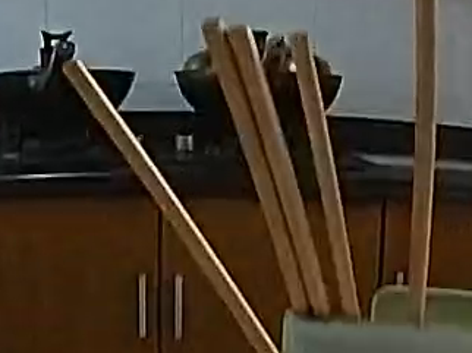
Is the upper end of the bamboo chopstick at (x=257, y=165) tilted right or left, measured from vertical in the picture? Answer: Left
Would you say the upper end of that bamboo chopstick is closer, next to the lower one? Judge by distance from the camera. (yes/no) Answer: Yes
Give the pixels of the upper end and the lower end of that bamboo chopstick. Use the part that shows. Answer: (x=209, y=19) and (x=301, y=313)
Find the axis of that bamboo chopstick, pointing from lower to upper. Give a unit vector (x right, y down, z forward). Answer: (-0.26, -0.85, -0.46)
